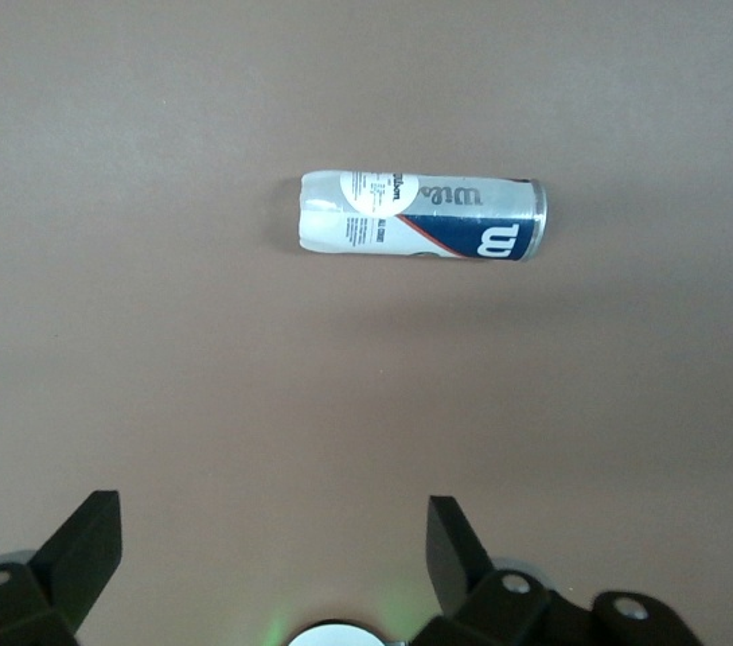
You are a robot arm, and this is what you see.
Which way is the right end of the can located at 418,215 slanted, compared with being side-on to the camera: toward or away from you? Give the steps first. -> Ends: right 546,222; left 299,209
Axis, left to right (right, down, forward): [0.99, 0.06, 0.09]
Result: Away from me
